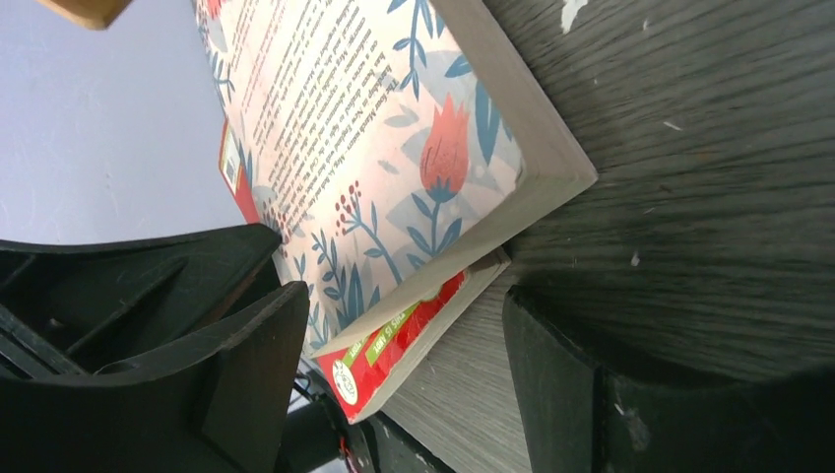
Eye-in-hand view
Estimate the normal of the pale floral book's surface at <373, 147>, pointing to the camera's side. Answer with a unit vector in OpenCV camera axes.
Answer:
(-0.73, 0.11, -0.68)
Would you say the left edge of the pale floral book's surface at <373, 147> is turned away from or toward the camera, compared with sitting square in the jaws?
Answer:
away from the camera
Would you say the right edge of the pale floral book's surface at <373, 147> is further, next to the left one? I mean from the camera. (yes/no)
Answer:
no
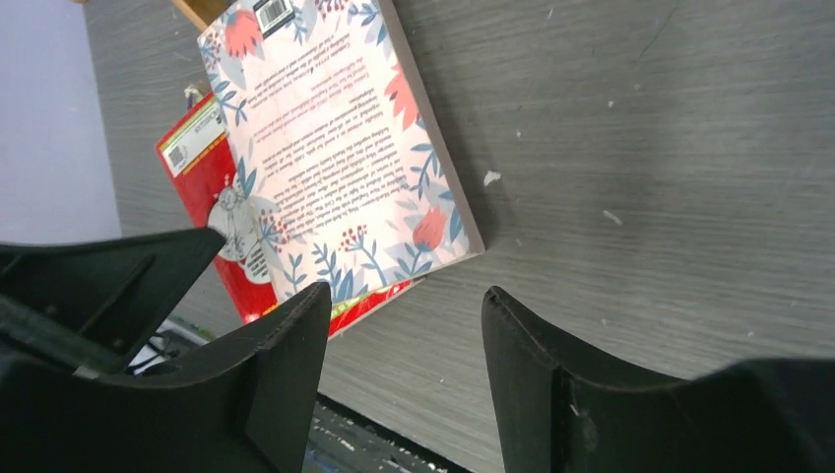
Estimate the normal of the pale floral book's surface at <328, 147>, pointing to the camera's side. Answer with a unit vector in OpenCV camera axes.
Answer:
(-0.39, 0.05, -0.92)
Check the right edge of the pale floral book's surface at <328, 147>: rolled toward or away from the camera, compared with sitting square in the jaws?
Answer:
toward the camera
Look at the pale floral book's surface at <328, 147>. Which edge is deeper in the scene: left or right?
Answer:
the left edge
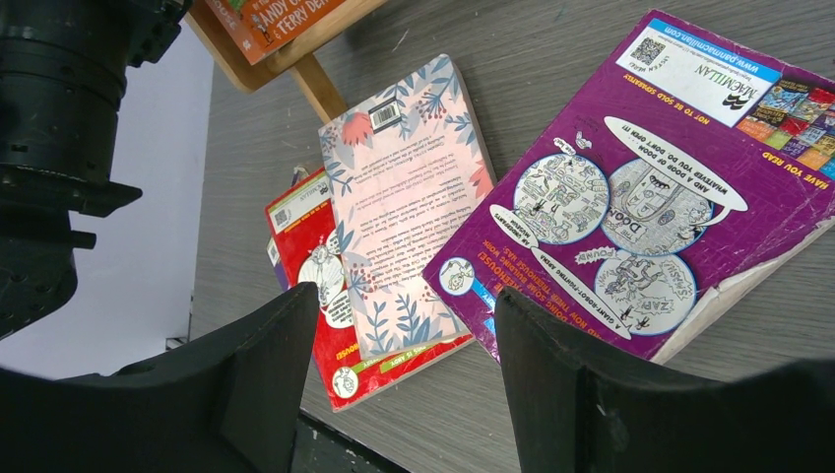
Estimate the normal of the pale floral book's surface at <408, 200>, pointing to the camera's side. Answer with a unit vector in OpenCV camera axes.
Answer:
(-0.43, -0.19, -0.88)
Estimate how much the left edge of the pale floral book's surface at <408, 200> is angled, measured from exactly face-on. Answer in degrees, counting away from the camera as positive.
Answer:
28
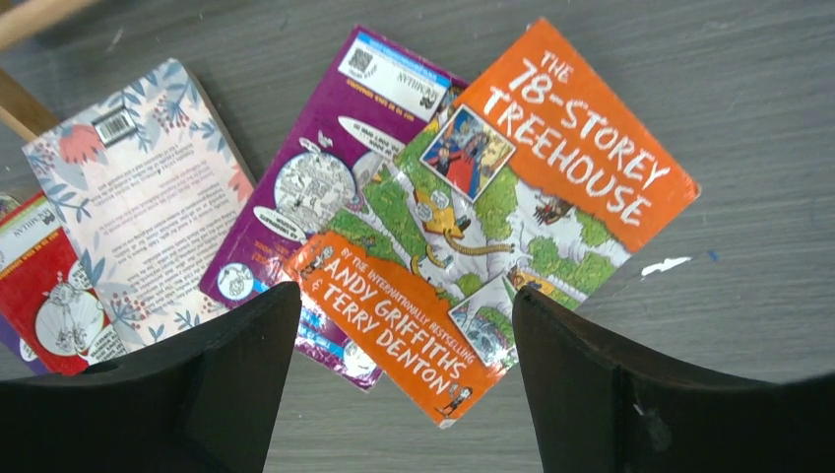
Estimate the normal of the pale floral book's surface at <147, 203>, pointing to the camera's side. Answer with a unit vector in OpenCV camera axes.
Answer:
(0.03, -0.13, -0.99)
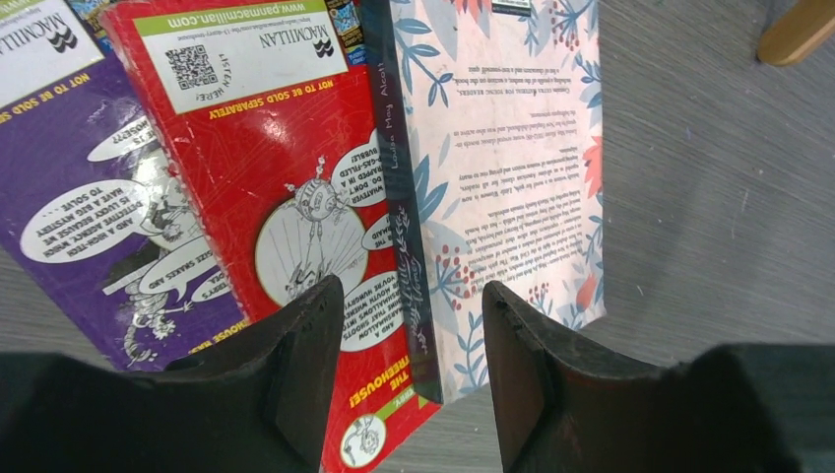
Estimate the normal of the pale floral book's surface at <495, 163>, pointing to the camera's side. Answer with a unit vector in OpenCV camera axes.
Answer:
(0.57, 0.08, -0.82)
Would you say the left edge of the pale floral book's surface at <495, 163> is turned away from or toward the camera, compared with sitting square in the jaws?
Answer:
toward the camera
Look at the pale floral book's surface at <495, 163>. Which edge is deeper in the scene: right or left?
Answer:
the right edge
